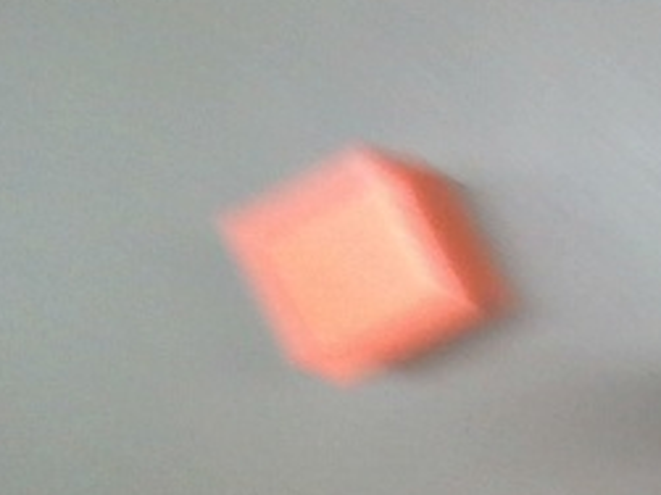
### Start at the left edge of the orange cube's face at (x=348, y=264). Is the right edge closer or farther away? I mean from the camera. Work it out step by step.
Normal (right, down, forward): x=-0.40, y=0.03, z=-0.92
Result: closer

